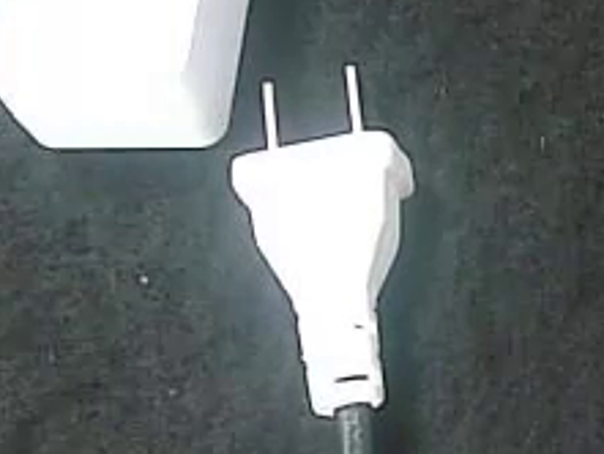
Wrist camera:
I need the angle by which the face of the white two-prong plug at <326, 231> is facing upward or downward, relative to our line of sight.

Up by 22°.

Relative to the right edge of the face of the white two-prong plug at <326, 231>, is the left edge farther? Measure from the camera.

Yes.

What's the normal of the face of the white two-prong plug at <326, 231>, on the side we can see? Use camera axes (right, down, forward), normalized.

x=-0.18, y=-0.38, z=-0.91

